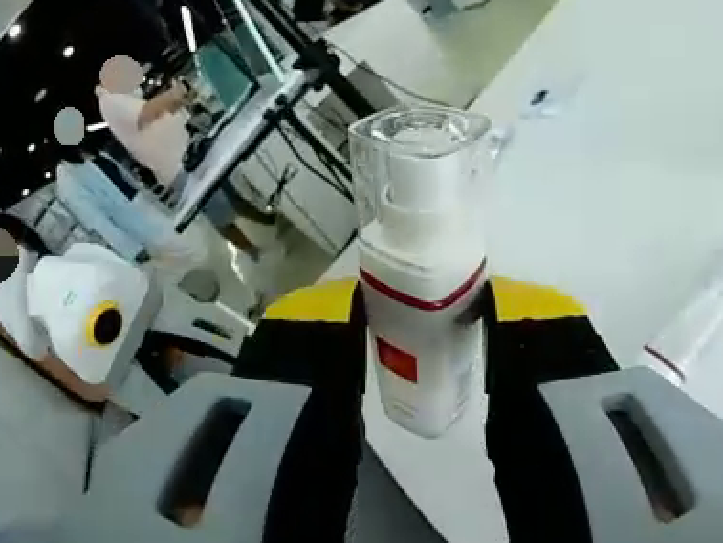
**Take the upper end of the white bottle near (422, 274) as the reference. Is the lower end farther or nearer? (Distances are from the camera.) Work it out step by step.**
Ends: lower (430, 437); upper (414, 107)
Axis, upper to lower (right, down, forward): (0.10, 0.77, 0.63)
Result: Farther.

